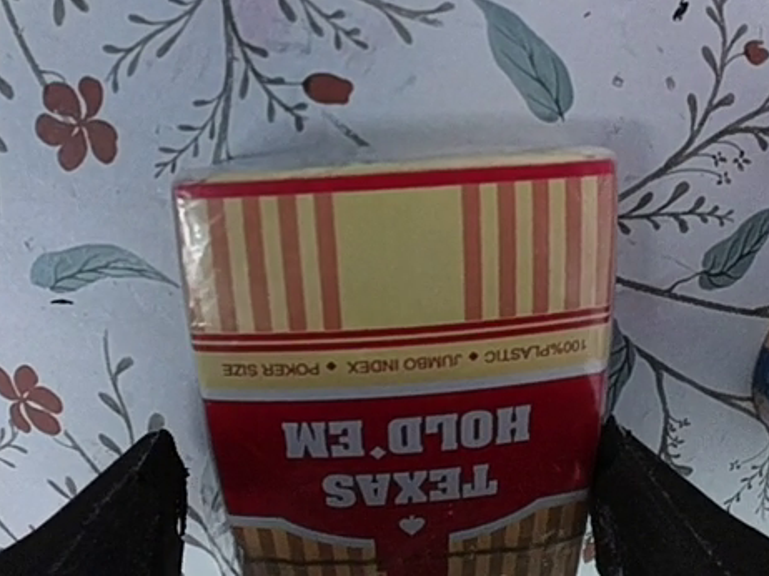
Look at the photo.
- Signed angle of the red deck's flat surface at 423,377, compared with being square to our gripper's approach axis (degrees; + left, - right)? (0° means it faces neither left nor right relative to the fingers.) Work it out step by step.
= Normal (right, down, forward): (0.05, 0.30, -0.95)
Fingers: (-0.02, -0.60, 0.80)
Result: -2
